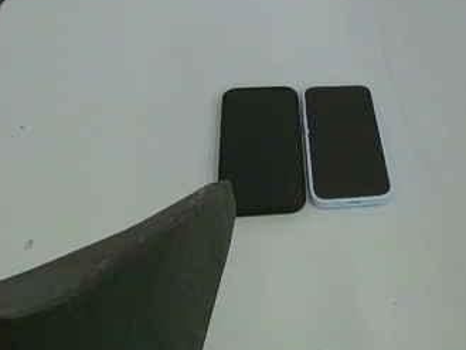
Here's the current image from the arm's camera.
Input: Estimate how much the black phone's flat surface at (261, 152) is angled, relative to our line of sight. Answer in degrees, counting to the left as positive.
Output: 3
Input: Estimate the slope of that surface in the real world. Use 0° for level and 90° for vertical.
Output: 1°
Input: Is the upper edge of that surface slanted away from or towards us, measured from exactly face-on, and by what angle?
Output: 40° away
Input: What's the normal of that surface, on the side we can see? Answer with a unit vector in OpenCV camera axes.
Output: x=-0.08, y=-0.61, z=-0.79
